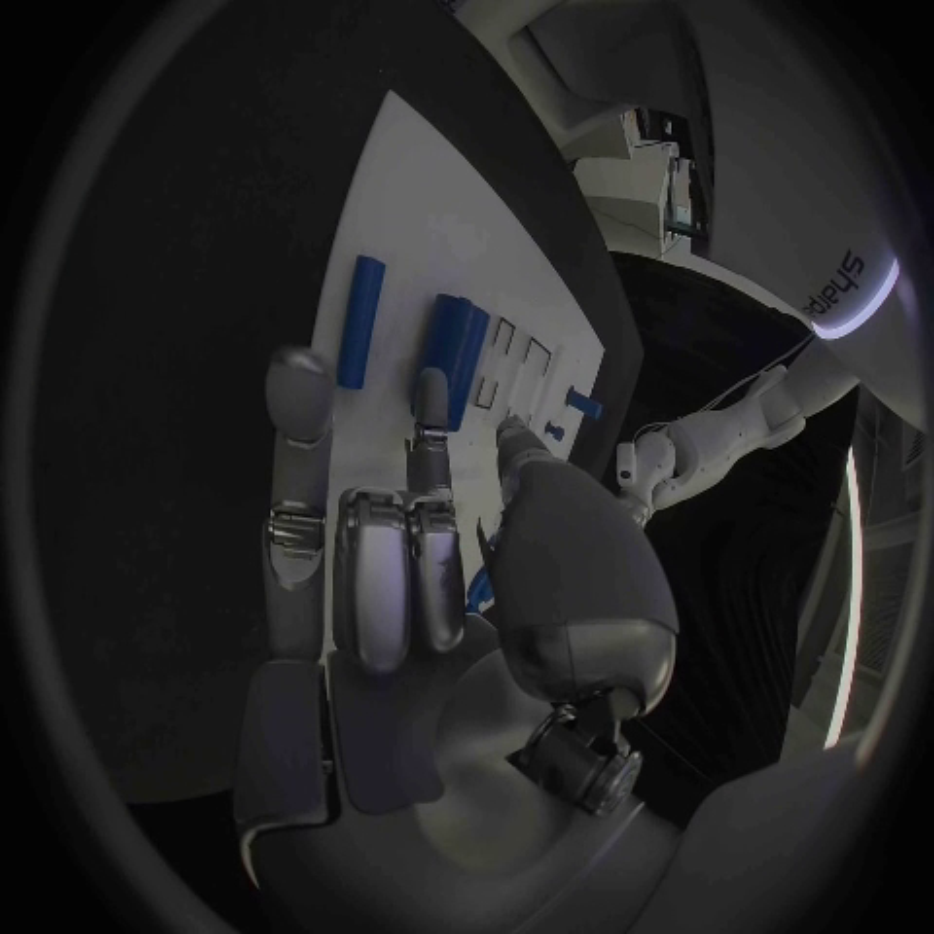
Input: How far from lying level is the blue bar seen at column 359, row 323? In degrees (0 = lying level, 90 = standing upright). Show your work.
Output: Ends: upper column 373, row 258; lower column 347, row 388
Axis, lower to upper (right, down, forward): (0.30, -0.89, -0.33)
Up: (0.67, 0.43, -0.60)
Result: 1 degree
